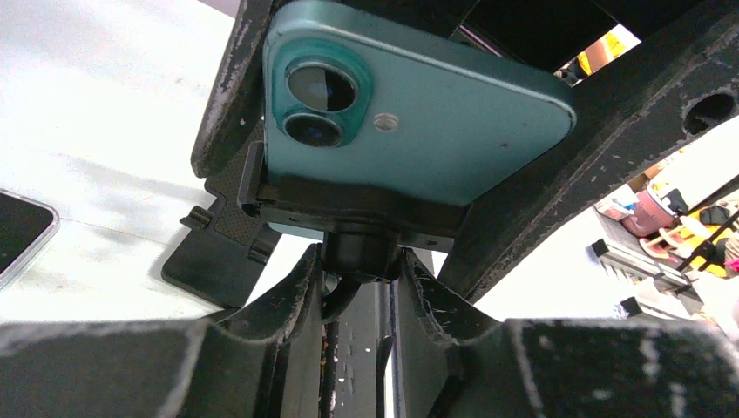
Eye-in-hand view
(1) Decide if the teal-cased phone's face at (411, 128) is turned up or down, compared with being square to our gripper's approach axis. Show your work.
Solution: Normal (right, down, forward): (-0.10, 0.88, -0.47)
Fingers: (0.00, -0.77, 0.64)
Result: Down.
